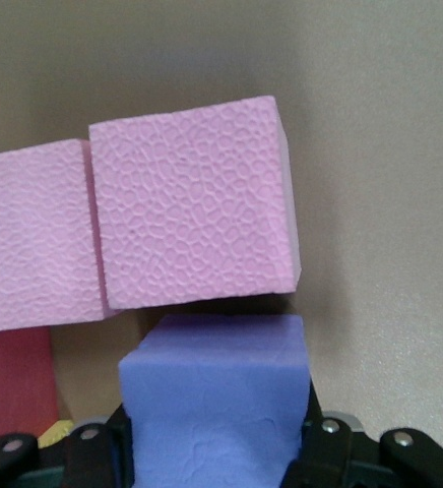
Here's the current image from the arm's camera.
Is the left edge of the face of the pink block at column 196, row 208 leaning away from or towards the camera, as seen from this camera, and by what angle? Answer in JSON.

{"direction": "away", "degrees": 19}

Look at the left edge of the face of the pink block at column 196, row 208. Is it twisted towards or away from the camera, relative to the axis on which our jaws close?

away

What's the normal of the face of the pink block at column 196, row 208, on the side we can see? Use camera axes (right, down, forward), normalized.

[-0.26, 0.02, -0.96]

